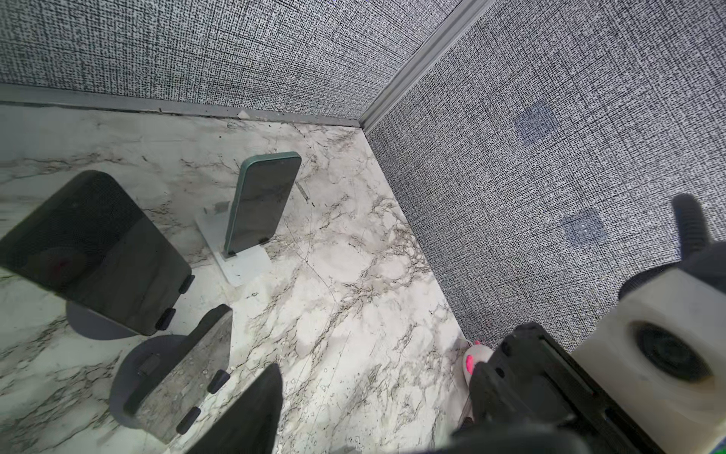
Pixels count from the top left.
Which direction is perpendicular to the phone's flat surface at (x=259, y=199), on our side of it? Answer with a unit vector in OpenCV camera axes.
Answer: (0.67, 0.71, -0.23)
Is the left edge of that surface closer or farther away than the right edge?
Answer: closer
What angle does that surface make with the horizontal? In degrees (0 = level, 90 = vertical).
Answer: 73 deg
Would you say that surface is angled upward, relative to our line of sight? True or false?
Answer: false
